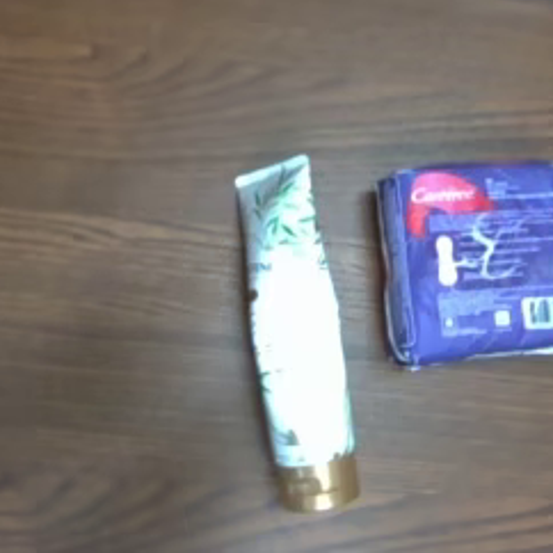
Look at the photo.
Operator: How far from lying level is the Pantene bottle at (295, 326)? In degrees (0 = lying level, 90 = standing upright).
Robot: 4 deg.
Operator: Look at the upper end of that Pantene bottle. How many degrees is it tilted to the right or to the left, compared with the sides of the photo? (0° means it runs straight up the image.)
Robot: 9 deg left.
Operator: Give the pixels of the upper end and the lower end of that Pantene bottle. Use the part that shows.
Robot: (271, 160) and (323, 510)
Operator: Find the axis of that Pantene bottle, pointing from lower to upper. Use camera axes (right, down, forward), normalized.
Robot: [-0.15, -0.99, 0.02]
